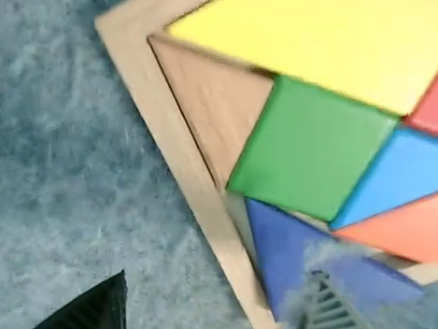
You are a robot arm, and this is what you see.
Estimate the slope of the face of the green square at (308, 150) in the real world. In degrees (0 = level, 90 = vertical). 1°.
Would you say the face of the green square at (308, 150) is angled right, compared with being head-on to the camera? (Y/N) Y
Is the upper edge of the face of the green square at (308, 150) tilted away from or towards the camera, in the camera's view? Towards.
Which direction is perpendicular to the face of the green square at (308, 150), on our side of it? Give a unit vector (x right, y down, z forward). (0.10, 0.37, -0.92)
